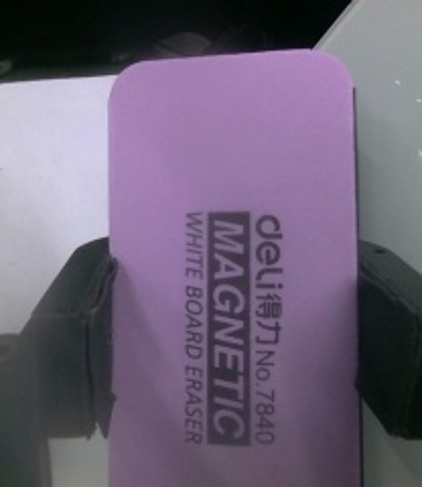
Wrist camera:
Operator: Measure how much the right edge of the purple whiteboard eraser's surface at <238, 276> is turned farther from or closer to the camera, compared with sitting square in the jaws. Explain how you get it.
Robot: Normal (right, down, forward): (-0.09, -0.01, -1.00)
Line between the fingertips: (1.00, 0.01, 0.06)
Result: 8° closer to the camera.
